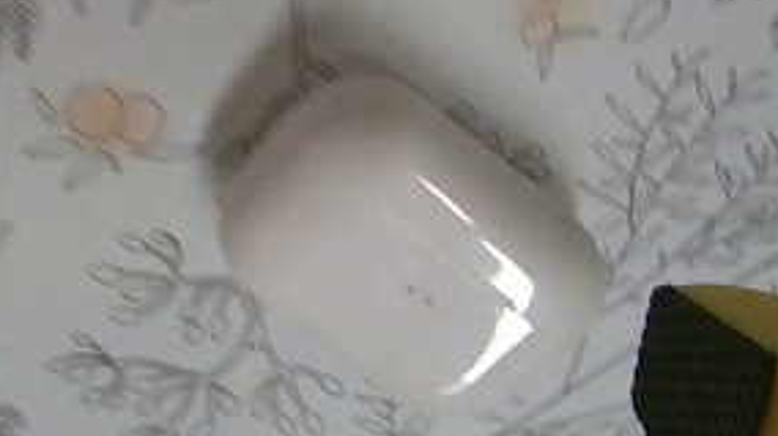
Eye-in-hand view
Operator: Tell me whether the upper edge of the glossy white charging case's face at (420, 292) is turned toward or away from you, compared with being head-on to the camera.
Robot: toward
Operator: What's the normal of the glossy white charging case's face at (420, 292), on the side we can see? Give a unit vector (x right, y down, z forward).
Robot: (0.05, 0.60, -0.80)
